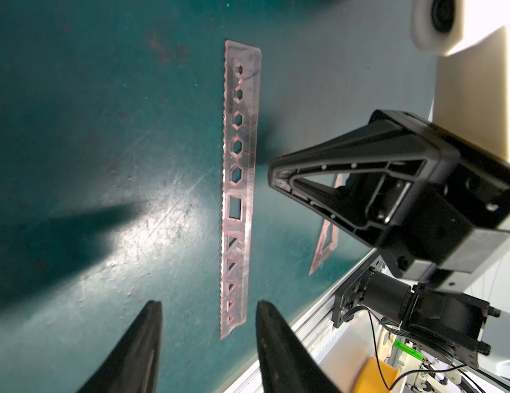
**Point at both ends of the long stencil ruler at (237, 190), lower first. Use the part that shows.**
(232, 339) and (242, 40)

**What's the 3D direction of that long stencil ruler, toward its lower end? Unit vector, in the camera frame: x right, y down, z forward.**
[-0.06, 0.95, 0.30]

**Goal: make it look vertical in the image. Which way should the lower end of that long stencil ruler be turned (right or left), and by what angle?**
Turn it 2 degrees right.

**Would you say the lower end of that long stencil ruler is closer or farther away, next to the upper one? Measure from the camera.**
Farther away.

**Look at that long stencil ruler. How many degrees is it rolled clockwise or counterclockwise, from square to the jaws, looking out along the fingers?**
0 degrees.

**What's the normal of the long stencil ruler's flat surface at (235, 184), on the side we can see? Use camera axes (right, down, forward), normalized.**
[0.74, 0.24, -0.62]

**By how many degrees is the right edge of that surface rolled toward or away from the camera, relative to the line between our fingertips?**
37 degrees away from the camera.

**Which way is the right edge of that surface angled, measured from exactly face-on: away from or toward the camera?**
Away from the camera.

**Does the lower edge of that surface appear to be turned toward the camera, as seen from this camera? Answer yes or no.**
No.

